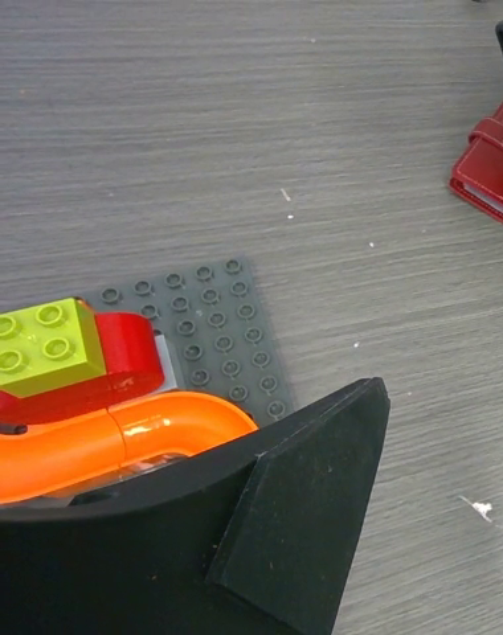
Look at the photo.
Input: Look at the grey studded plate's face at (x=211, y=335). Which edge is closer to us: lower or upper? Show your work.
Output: Normal (right, down, forward): x=-0.20, y=-0.41, z=-0.89
Result: The lower edge.
